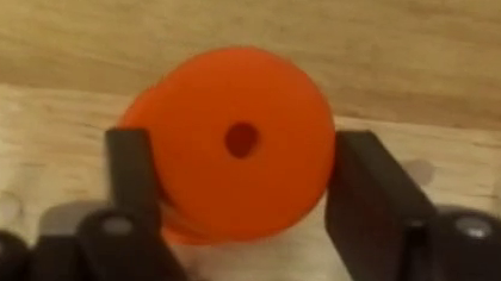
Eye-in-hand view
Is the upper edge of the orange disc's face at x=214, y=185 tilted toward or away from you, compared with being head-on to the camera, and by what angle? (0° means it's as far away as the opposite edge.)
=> 1 deg away
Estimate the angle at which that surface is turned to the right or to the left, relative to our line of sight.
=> 6 deg right
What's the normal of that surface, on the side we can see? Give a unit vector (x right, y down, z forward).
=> [0.14, -0.07, -0.99]
